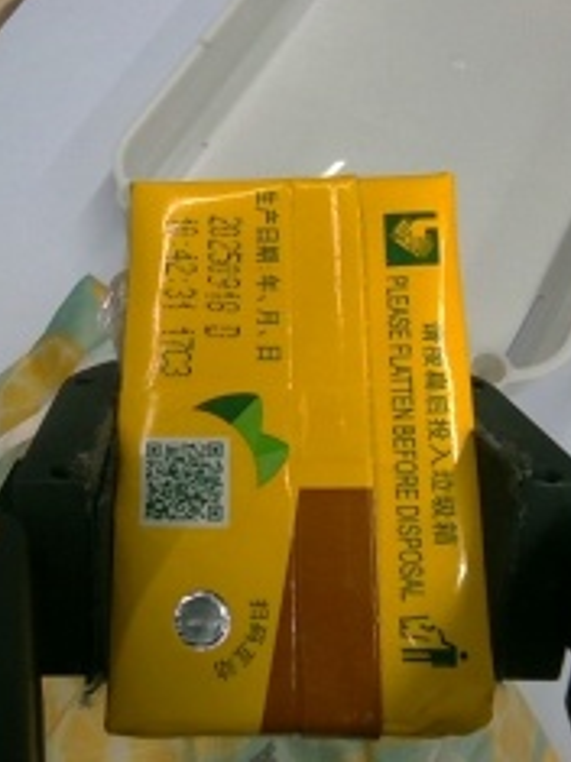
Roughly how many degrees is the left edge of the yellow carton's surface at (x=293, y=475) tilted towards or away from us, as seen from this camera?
Towards us by 5 deg
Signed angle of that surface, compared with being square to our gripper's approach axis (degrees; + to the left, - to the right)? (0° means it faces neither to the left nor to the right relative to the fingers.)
2
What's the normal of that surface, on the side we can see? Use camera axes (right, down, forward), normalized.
x=0.07, y=-0.23, z=-0.97
